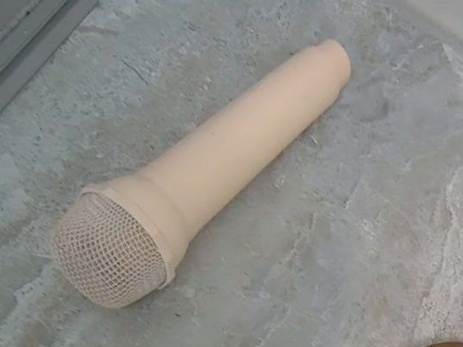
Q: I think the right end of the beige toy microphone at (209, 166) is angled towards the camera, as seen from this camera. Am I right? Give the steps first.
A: Ends: right (344, 48); left (74, 286)
Axis, left to right (right, down, forward): [0.58, -0.50, 0.64]
Result: No
